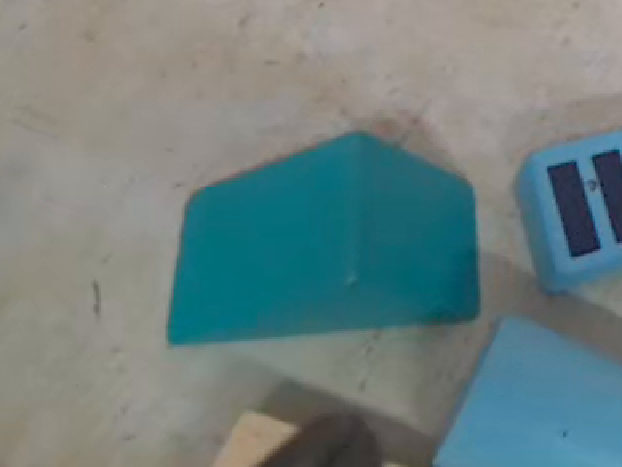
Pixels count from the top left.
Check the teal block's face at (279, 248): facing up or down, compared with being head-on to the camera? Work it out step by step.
Normal (right, down, forward): x=-0.64, y=-0.27, z=-0.72
Result: up
